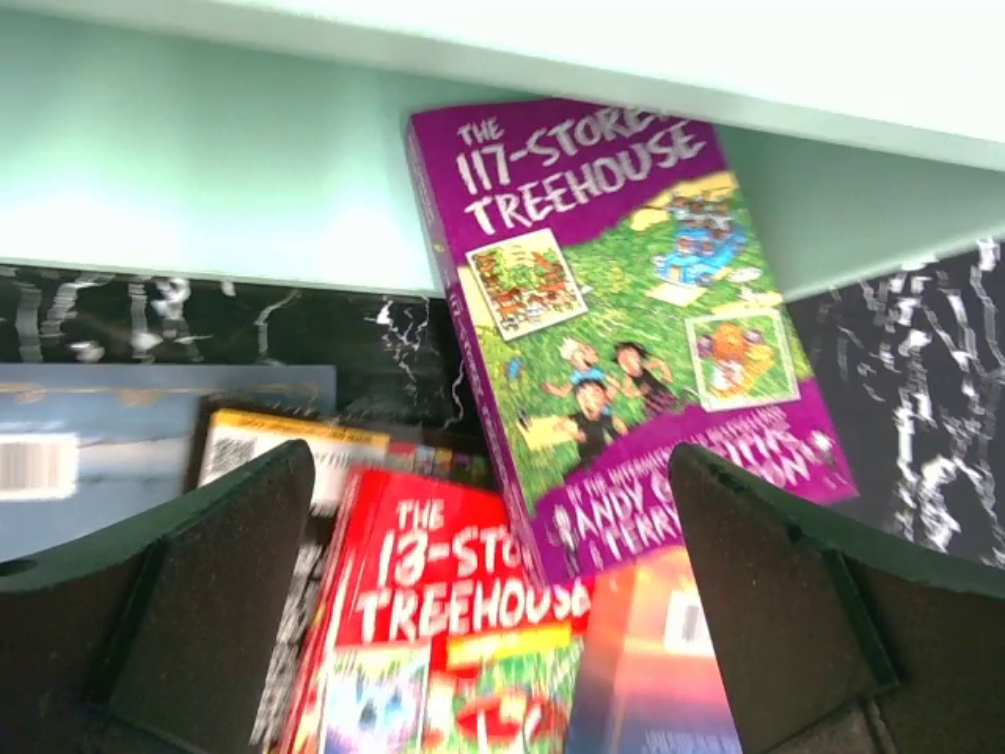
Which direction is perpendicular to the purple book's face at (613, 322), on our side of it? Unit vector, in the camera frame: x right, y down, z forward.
[0.08, -0.21, -0.97]
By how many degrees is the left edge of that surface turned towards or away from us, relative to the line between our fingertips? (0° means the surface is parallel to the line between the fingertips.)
4 deg towards
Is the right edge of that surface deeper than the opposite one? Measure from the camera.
yes
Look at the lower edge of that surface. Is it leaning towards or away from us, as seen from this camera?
towards
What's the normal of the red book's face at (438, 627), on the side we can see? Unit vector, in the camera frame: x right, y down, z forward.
[0.50, -0.03, -0.86]
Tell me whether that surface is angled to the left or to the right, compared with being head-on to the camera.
right
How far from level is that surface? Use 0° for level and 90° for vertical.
15 deg
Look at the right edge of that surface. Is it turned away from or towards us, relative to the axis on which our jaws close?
away
